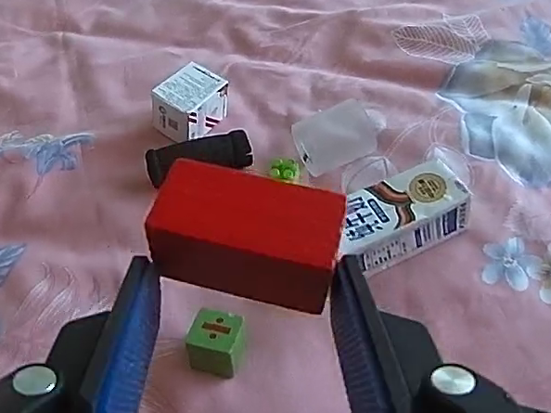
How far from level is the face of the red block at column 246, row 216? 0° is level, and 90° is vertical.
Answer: 11°
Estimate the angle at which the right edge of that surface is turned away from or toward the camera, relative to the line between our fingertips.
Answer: 0°
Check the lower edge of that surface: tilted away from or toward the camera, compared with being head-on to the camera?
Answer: toward
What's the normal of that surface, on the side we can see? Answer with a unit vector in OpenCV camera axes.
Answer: (0.05, -0.53, -0.85)
